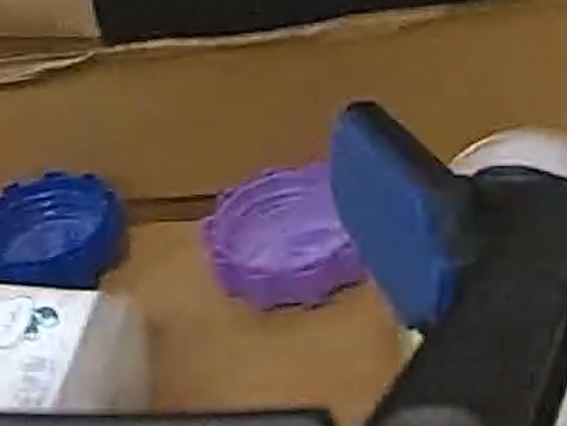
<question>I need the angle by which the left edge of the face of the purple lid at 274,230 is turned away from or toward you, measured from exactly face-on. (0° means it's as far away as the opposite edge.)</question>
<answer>Away by 13 degrees</answer>
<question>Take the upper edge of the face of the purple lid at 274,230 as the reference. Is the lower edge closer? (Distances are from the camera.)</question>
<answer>Yes</answer>
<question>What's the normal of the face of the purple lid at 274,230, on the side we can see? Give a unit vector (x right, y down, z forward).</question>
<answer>(-0.16, -0.67, -0.72)</answer>
